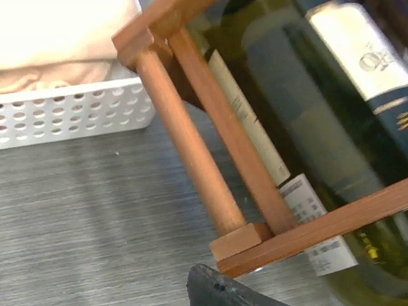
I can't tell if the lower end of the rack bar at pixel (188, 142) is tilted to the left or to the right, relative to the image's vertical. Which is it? to the right
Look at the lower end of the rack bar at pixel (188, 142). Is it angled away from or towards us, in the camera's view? towards us
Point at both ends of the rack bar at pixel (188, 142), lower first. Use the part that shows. (234, 230) and (141, 52)
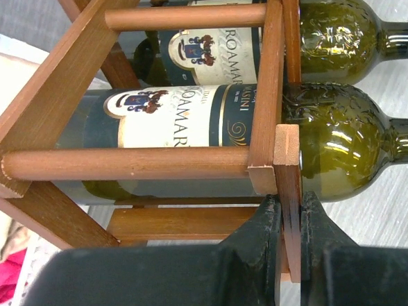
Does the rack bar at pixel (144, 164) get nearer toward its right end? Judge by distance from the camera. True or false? true
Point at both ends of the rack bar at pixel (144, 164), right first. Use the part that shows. (248, 163) and (1, 165)
